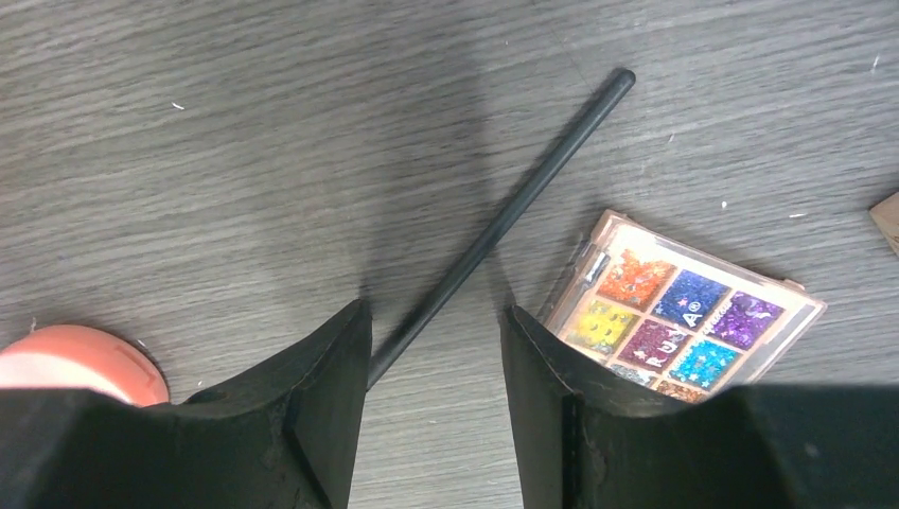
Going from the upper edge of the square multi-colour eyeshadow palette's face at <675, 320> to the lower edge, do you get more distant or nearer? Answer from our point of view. more distant
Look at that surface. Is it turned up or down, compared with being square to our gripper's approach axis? up
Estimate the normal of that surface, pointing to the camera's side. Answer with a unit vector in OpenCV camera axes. (-0.04, 0.47, -0.88)
